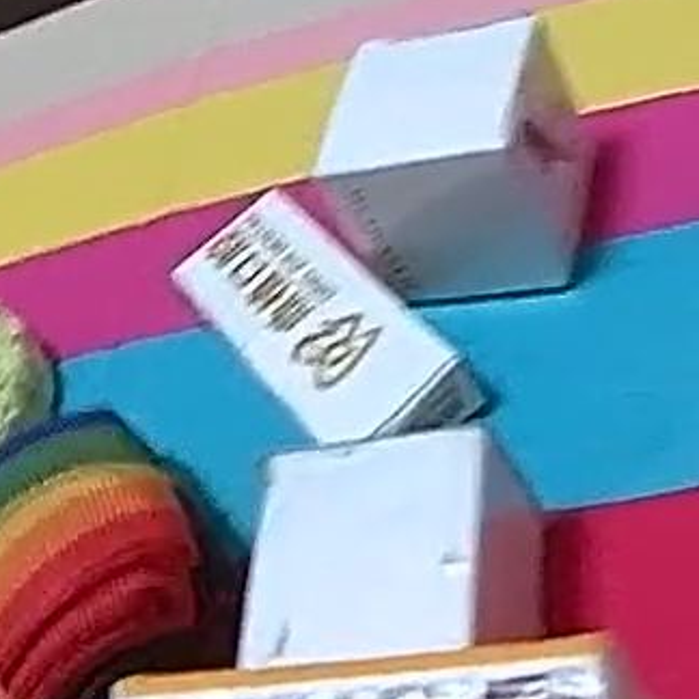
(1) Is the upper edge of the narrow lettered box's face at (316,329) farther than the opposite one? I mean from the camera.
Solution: Yes.
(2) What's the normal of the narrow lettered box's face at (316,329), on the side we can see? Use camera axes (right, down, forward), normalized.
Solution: (-0.45, -0.57, -0.69)
